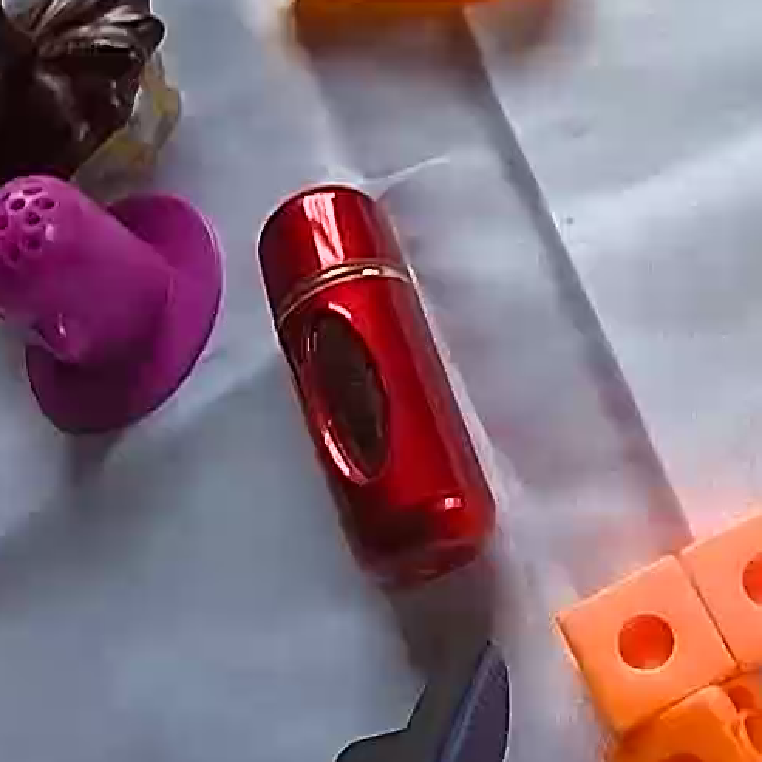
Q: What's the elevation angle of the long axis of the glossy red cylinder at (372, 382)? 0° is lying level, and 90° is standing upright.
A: 0°
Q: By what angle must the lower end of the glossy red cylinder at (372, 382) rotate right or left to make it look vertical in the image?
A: Turn it left by 18°
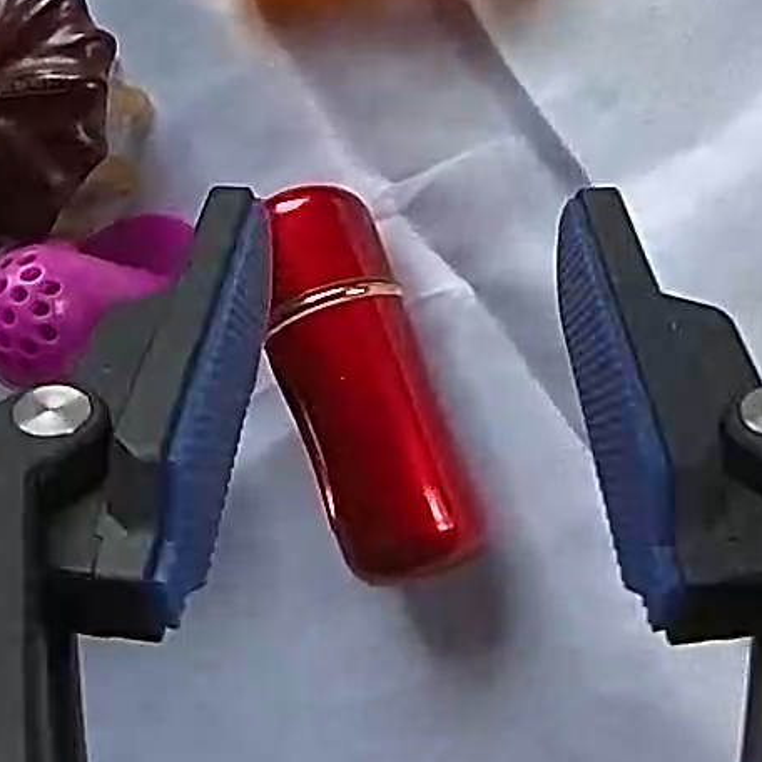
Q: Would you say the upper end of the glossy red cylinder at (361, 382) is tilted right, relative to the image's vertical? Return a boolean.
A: False
